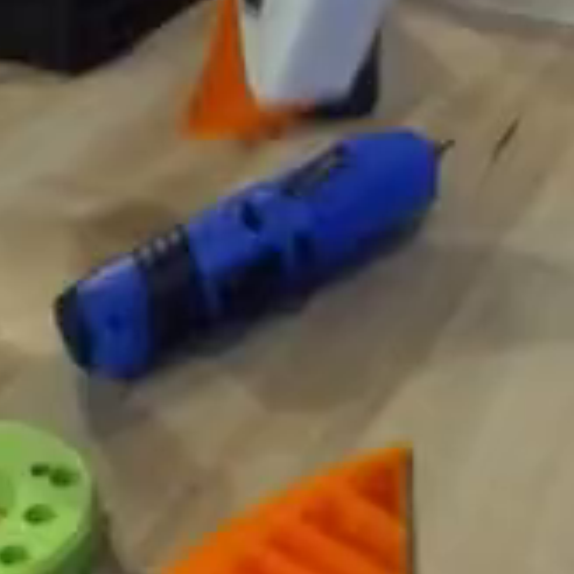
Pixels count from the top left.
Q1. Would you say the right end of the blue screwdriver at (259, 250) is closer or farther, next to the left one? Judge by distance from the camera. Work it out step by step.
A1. Ends: right (448, 150); left (68, 351)
Axis, left to right (right, down, forward): [0.70, -0.40, 0.59]
Result: Farther

